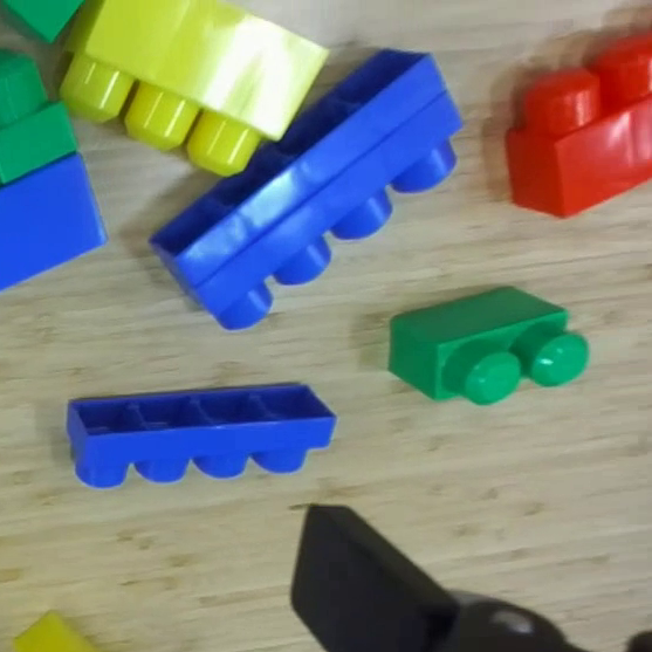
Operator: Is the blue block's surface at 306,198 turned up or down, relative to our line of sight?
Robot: down
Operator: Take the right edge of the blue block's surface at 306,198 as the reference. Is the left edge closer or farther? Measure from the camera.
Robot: closer
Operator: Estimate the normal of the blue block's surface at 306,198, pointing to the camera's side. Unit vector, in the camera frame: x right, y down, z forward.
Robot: (0.45, 0.32, -0.83)
